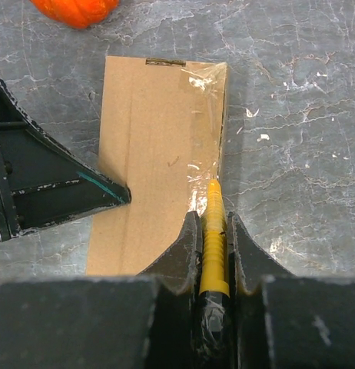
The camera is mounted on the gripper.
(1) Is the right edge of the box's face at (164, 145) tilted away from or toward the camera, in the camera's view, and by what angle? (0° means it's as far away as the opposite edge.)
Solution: Toward the camera by 13 degrees
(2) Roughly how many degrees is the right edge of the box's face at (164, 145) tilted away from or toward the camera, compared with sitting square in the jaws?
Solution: Toward the camera by 2 degrees
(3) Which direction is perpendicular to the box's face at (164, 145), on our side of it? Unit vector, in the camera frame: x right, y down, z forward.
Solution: x=-0.17, y=0.00, z=-0.98
